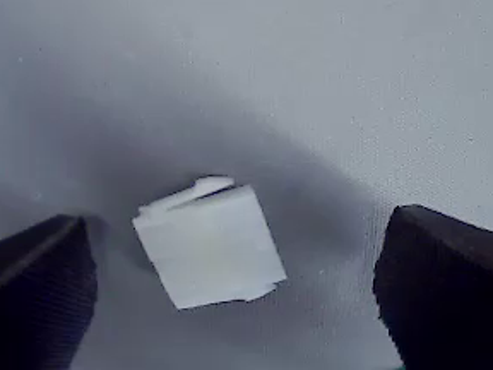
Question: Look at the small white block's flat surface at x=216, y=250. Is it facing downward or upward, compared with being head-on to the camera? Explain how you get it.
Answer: Normal (right, down, forward): (0.06, 0.22, -0.97)
Result: downward

